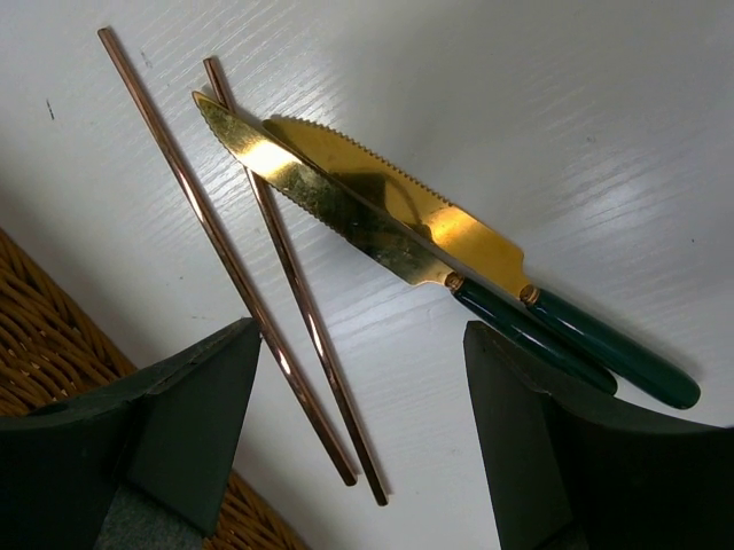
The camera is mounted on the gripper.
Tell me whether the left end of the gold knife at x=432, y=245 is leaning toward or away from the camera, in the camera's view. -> Toward
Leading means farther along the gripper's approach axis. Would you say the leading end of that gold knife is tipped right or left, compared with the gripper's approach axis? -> Left
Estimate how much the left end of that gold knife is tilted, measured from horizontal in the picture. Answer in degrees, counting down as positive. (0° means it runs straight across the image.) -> -32
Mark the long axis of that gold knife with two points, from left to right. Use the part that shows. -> x=194, y=96 and x=690, y=409
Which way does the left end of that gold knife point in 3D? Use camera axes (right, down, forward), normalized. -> (-0.85, -0.52, -0.11)
